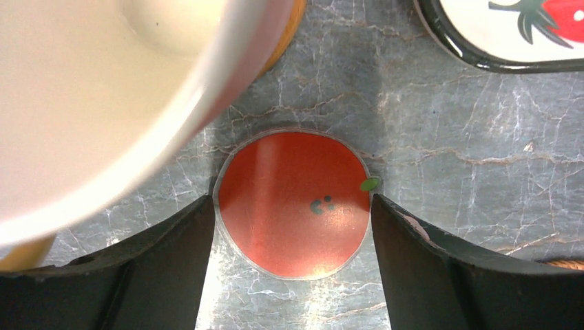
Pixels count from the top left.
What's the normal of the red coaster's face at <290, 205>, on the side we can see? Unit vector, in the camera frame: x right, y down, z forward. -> [-0.02, 0.37, -0.93]
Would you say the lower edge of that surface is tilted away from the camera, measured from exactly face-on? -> yes
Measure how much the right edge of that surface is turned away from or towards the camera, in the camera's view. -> 2° towards
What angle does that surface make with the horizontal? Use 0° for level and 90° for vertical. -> 1°
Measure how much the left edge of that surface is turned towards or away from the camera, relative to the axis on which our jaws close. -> 1° away
